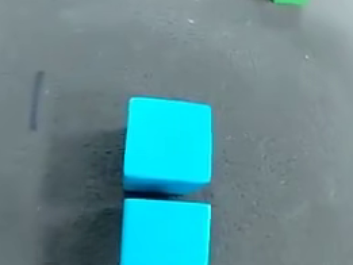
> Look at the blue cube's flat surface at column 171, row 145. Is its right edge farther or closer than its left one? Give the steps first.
Normal (right, down, forward): [0.19, -0.35, -0.92]
Result: farther
